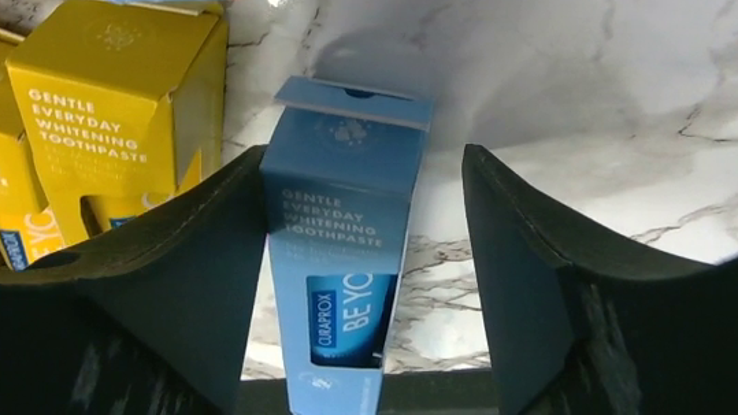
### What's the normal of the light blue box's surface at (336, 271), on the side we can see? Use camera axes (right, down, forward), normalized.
(-0.14, 0.79, -0.60)

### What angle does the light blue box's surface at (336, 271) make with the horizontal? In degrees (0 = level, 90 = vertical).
3°.

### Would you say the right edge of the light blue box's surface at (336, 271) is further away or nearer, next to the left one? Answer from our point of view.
Nearer.

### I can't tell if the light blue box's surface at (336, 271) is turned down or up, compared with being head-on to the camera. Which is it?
Down.

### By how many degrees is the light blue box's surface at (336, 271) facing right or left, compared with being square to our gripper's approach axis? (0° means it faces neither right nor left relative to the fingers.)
7° left.

